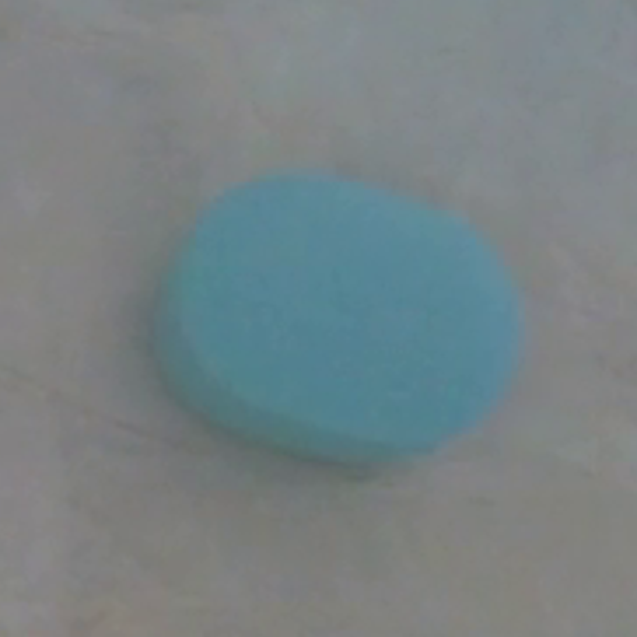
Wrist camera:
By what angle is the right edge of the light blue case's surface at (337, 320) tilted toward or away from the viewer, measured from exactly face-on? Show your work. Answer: Normal (right, down, forward): [0.38, -0.29, -0.88]
Result: 24° away.
